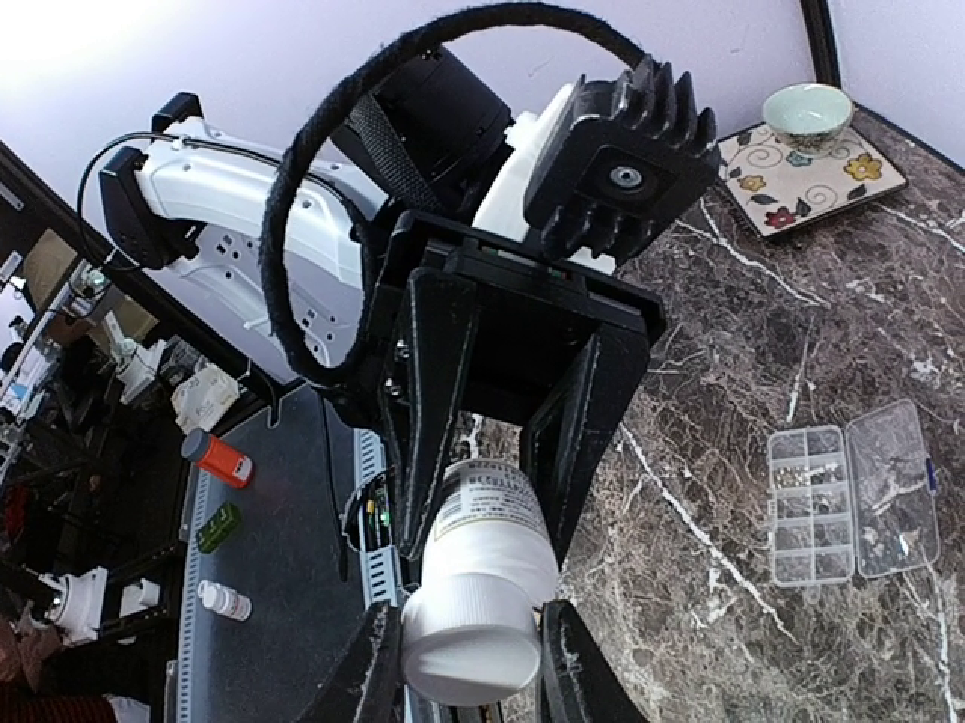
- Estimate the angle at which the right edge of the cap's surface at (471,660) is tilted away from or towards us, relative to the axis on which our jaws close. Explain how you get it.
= Normal (right, down, forward): x=0.08, y=0.26, z=-0.96
Line between the fingertips: x=1.00, y=-0.01, z=0.02
Result: 3 deg away
